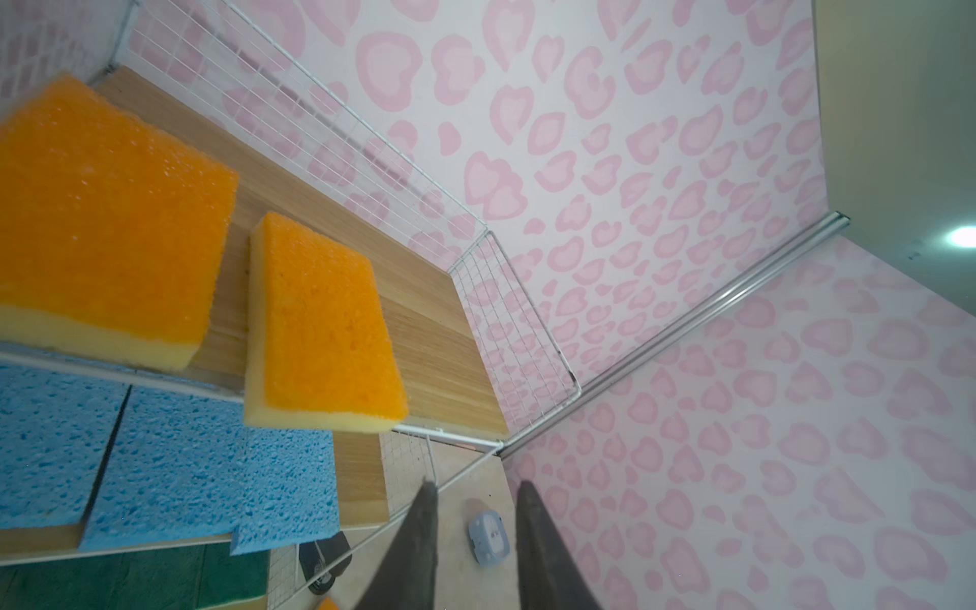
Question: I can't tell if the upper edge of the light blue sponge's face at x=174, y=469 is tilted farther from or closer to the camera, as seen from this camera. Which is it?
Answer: farther from the camera

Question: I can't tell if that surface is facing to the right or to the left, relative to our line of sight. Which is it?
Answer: to the right

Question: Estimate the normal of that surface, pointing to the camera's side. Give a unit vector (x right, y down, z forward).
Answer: x=0.70, y=-0.63, z=-0.35

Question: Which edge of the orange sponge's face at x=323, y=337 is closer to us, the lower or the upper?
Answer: the lower edge

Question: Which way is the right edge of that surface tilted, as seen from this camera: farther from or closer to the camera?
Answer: farther from the camera

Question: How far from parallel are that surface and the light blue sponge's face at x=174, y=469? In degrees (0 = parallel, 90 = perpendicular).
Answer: 1°

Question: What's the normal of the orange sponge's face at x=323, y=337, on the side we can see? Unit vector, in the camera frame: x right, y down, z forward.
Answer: x=0.71, y=-0.61, z=-0.36

